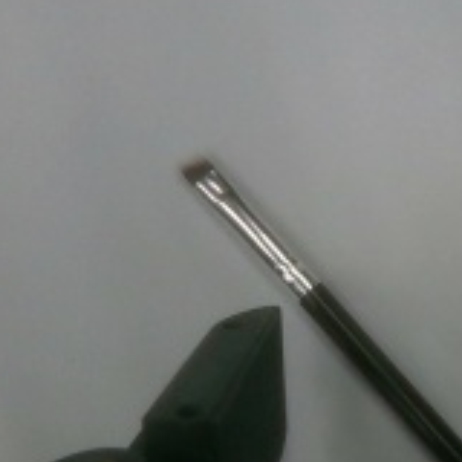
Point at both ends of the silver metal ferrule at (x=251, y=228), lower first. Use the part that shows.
(x=310, y=290) and (x=189, y=163)
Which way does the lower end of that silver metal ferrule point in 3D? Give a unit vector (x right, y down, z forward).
x=0.65, y=0.70, z=-0.30
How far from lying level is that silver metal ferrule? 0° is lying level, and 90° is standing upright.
0°.
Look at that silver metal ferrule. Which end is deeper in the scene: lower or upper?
Upper.
